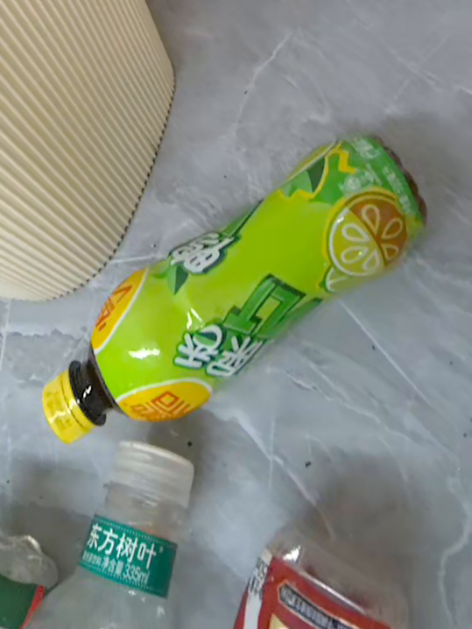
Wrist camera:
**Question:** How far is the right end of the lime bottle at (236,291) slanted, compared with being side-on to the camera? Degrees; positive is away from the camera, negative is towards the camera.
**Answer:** -5

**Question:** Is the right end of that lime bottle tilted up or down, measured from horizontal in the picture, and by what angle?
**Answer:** up by 36 degrees

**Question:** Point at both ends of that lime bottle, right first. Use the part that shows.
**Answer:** (406,169) and (48,426)

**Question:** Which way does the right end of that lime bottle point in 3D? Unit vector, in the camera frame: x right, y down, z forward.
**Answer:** x=0.84, y=-0.54, z=-0.09

